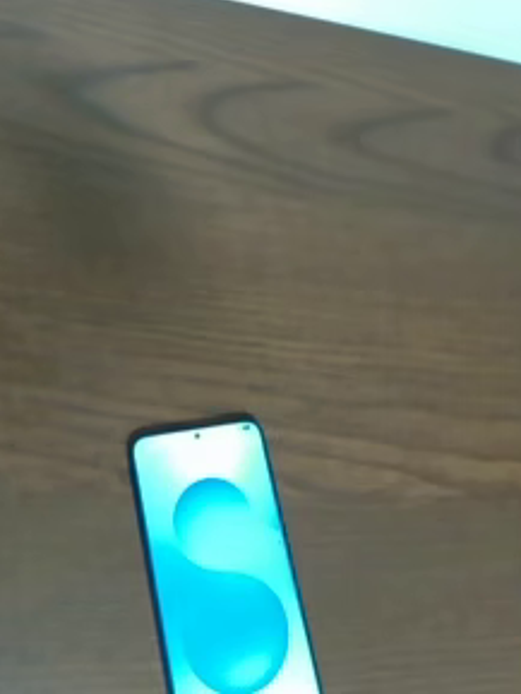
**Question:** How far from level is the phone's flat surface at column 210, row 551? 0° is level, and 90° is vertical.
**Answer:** 3°.

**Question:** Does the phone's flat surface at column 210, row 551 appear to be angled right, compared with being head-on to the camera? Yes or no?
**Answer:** Yes.

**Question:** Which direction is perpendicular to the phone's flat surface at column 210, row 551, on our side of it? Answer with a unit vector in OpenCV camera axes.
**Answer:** [0.34, -0.31, -0.89]

